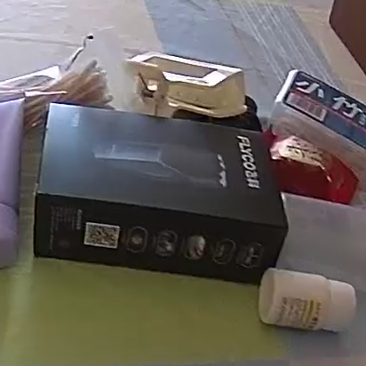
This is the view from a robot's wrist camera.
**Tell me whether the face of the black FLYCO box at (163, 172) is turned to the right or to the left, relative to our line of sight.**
Right

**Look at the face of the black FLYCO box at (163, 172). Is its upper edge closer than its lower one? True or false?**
False

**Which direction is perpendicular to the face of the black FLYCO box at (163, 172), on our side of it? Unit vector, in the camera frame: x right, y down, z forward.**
(0.20, -0.74, -0.64)

